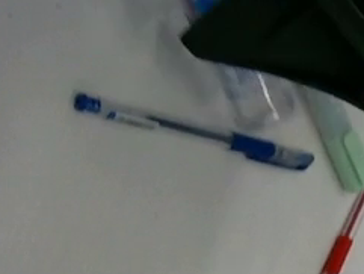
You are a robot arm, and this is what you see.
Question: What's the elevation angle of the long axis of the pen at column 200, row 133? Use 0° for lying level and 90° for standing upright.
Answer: 3°

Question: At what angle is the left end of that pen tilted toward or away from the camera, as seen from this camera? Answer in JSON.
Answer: {"direction": "toward", "degrees": 35}

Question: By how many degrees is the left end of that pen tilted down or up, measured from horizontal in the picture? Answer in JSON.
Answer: {"direction": "up", "degrees": 15}

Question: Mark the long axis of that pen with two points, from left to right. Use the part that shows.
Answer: column 74, row 99 and column 312, row 163

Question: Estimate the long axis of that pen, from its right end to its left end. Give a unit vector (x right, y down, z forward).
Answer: x=-0.83, y=-0.20, z=-0.53

